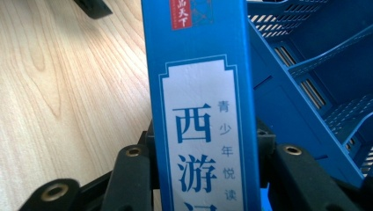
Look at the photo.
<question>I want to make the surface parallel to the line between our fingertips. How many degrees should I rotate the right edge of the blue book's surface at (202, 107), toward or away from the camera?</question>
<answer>turn it away from the camera by 13°</answer>
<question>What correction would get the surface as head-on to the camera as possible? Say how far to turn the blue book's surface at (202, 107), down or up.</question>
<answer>turn it up by 6°</answer>
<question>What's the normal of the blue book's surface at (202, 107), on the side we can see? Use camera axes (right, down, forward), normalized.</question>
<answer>[-0.22, 0.10, -0.97]</answer>
